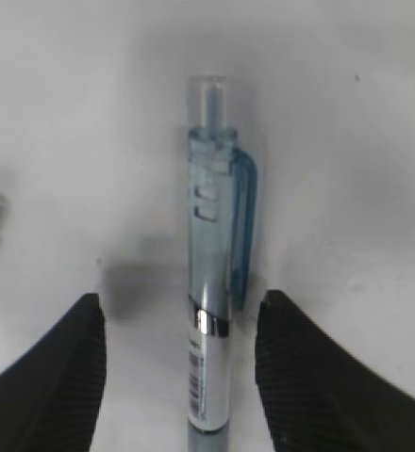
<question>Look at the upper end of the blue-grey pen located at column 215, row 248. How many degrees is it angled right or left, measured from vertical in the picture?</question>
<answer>right by 2°</answer>
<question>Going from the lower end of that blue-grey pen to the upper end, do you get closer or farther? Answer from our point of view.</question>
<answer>closer</answer>
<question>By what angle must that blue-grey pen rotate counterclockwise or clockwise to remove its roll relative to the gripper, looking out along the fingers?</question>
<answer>0°</answer>
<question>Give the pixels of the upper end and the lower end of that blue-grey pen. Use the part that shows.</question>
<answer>column 221, row 76 and column 210, row 432</answer>
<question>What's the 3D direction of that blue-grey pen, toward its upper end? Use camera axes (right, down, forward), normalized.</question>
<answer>(0.02, -0.92, -0.38)</answer>
